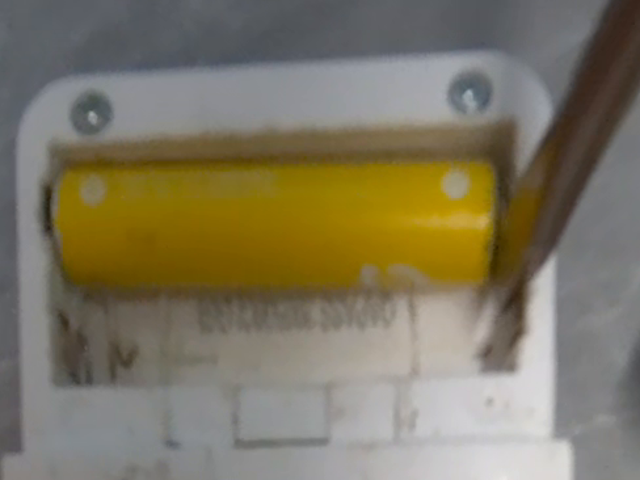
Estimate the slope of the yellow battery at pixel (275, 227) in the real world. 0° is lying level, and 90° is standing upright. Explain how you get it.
Ends: right (496, 220); left (54, 235)
Axis, left to right (right, down, forward): (1.00, -0.02, -0.06)
Up: (-0.33, -0.39, -0.86)
Result: 15°.
